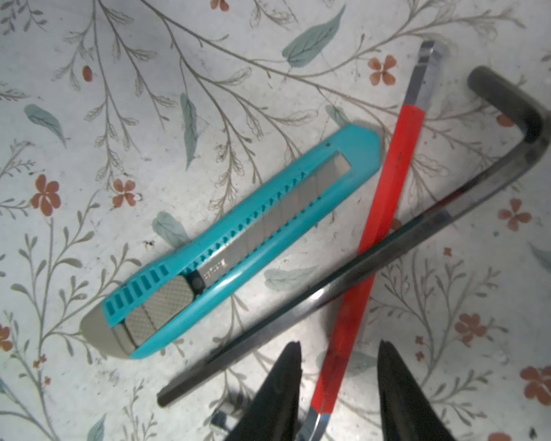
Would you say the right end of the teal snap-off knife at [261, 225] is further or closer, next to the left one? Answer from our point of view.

Closer

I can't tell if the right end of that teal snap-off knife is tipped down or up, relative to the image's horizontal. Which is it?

Up

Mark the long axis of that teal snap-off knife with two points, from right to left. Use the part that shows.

[376, 133] and [100, 354]

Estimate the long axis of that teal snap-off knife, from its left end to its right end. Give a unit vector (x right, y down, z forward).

x=0.76, y=-0.59, z=-0.26

